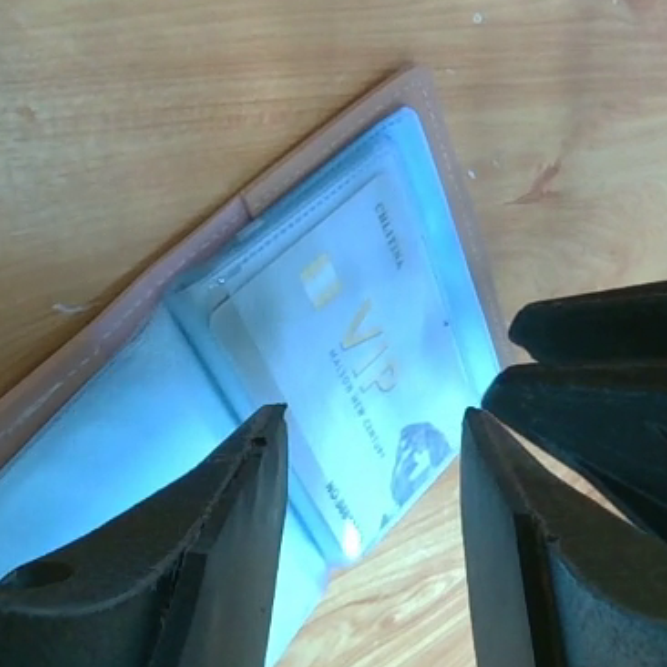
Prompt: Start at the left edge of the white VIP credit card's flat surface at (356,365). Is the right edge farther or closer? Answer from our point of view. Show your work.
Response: Normal (right, down, forward): x=0.63, y=0.28, z=-0.72
Result: Farther

